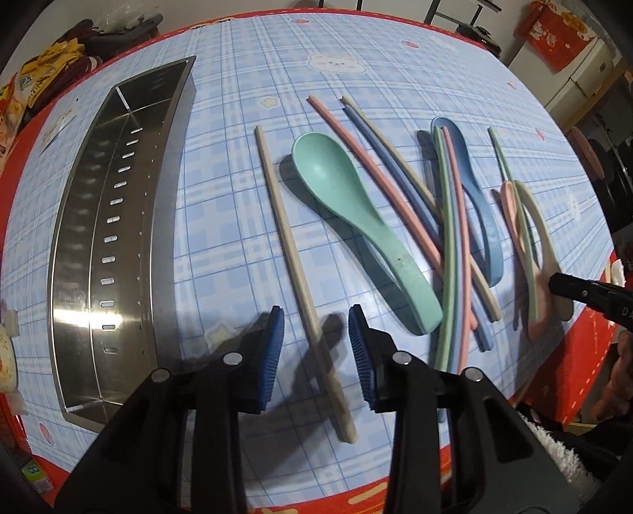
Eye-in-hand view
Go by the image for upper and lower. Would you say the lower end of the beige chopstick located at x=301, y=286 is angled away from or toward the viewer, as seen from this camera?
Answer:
toward
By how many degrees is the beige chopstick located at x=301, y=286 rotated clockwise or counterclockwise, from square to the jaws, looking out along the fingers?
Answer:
CCW by 20 deg
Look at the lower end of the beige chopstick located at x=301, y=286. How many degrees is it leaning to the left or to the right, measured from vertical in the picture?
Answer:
right by 17 deg
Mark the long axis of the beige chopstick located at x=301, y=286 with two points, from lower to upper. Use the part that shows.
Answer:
x=352, y=443 and x=257, y=125
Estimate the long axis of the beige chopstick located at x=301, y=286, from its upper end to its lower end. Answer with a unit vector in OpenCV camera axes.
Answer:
x=0.29, y=0.93, z=-0.23
